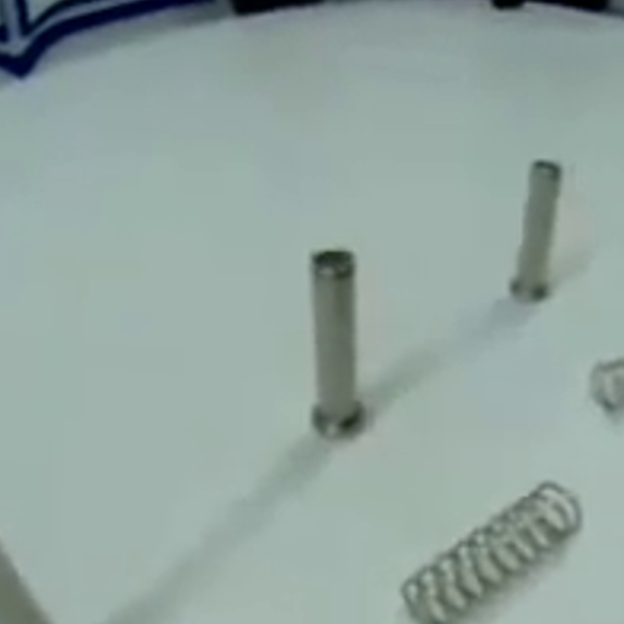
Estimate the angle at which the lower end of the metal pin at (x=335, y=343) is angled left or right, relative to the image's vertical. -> 2° right.
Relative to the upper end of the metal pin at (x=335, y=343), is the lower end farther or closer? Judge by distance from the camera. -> Farther.
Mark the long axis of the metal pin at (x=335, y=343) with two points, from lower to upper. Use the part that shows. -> (x=338, y=437) and (x=331, y=249)
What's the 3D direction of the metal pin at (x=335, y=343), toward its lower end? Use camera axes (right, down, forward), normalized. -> (0.06, 0.85, 0.53)
